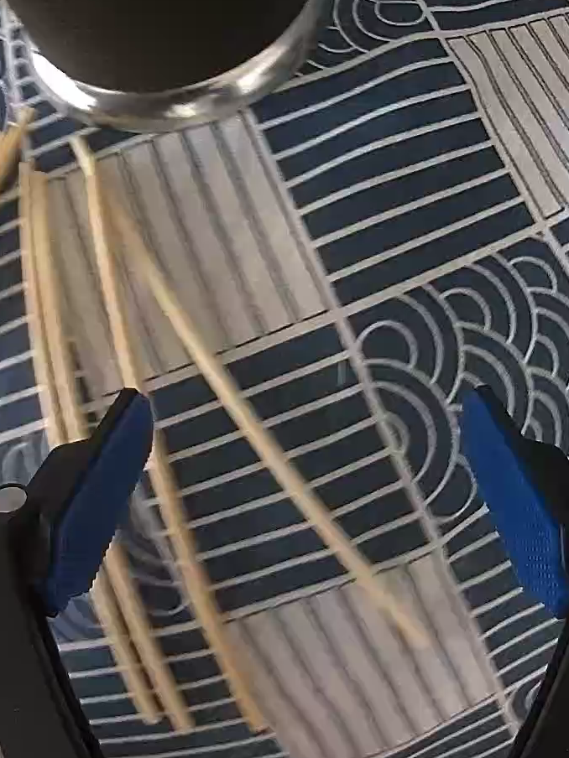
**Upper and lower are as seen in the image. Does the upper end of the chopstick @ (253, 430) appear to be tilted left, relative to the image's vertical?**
yes

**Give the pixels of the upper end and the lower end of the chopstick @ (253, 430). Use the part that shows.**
(104, 195) and (424, 645)

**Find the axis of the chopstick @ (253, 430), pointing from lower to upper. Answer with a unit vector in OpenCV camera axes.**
[-0.57, -0.82, -0.02]

